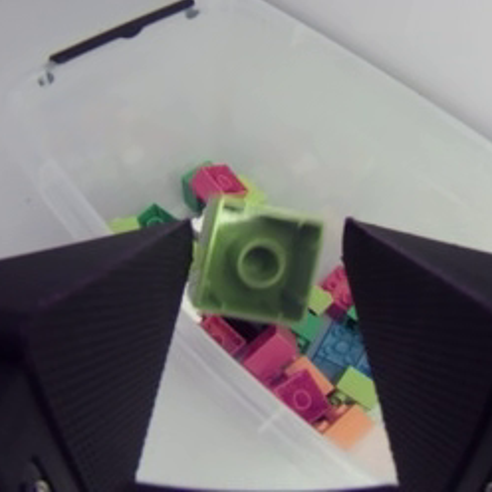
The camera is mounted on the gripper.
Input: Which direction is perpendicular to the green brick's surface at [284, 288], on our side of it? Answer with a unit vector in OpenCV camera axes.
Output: [0.01, 0.20, -0.98]
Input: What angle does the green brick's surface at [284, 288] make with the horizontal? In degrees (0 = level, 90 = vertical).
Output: 41 deg
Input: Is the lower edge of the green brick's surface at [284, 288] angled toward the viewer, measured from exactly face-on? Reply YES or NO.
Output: NO
